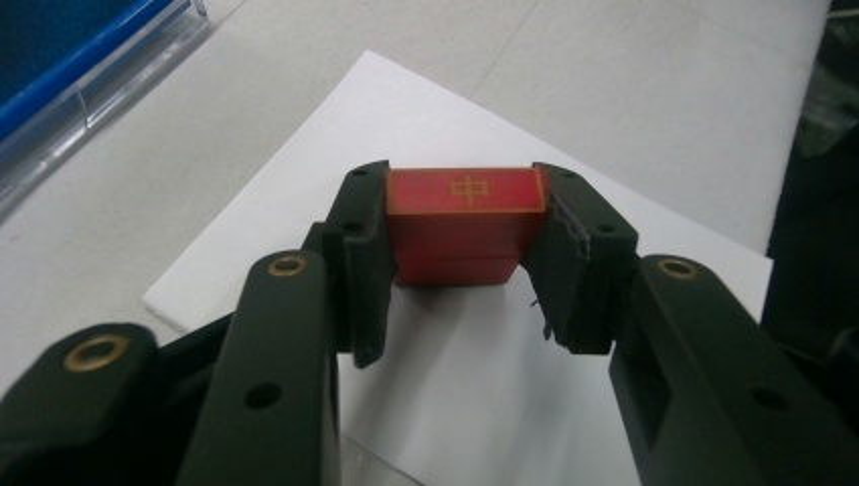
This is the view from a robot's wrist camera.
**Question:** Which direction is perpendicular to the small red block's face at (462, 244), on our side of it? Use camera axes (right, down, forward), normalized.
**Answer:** [0.05, 0.90, -0.43]

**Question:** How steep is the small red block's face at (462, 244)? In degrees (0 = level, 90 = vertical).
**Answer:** 88°.

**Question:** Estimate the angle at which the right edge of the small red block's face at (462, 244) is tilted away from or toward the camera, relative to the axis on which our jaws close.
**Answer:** Away from the camera by 3°.

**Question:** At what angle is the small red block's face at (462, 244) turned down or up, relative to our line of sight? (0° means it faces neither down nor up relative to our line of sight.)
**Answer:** Down by 65°.

